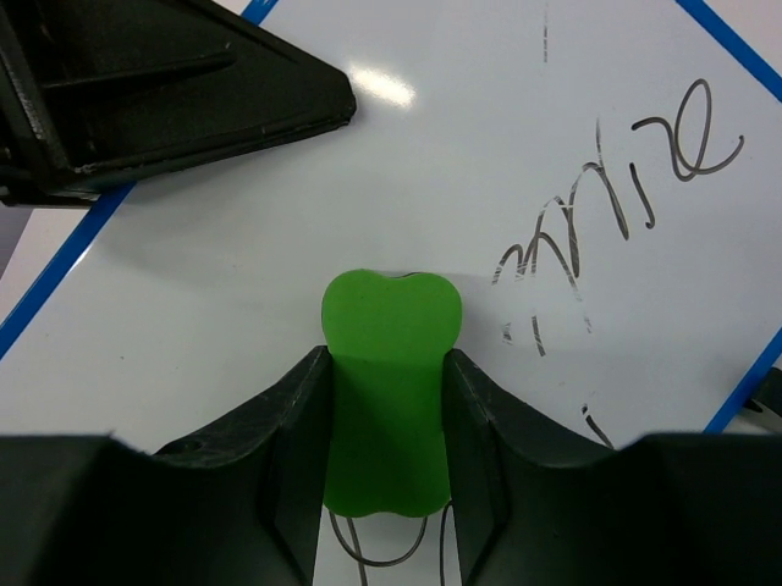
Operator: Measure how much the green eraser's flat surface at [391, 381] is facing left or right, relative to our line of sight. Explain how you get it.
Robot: Normal (right, down, forward): (0.05, -0.05, -1.00)
Result: 3° right
